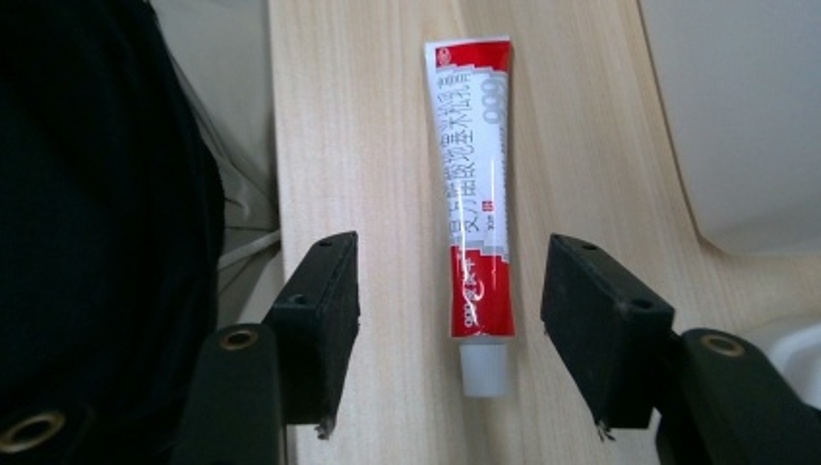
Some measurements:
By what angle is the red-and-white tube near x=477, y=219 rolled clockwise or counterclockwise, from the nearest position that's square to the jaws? 0°
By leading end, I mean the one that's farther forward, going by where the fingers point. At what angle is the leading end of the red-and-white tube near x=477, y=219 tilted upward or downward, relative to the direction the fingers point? up by 56°
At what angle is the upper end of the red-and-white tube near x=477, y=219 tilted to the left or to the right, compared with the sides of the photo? left by 2°
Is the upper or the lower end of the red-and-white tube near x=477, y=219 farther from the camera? upper
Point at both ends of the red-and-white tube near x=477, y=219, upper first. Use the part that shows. x=469, y=38 and x=484, y=396
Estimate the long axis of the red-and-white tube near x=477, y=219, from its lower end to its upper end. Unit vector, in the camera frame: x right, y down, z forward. [0.01, -0.96, 0.29]
